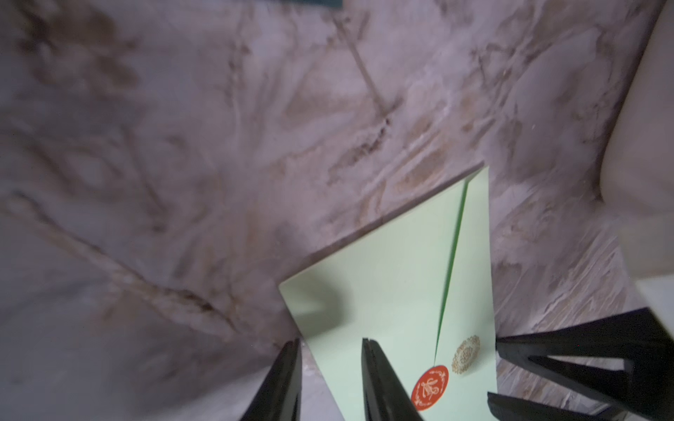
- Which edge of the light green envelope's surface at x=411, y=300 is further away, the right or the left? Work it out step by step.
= Normal (right, down, forward): x=0.40, y=0.23, z=-0.89
Result: The right edge.
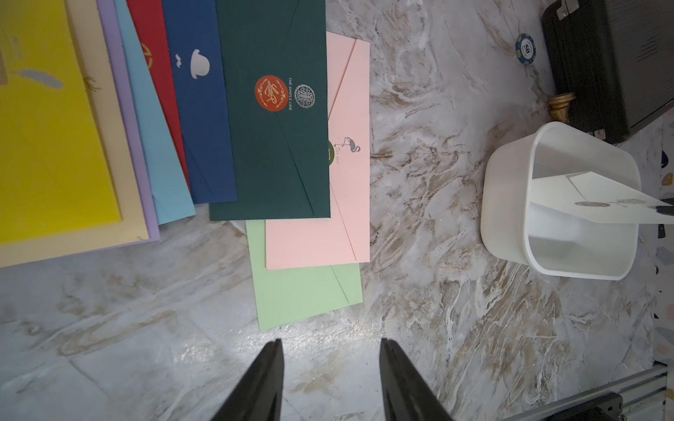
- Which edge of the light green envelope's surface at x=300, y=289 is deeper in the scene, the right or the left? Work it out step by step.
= Normal (right, down, forward): x=0.35, y=-0.02, z=-0.94
Result: The right edge.
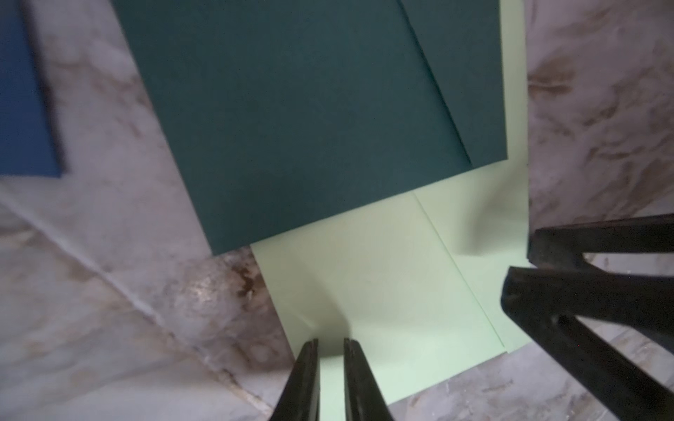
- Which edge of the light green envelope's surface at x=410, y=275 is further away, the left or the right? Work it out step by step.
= Normal (right, down, forward): x=0.19, y=0.21, z=-0.96
Result: The right edge.
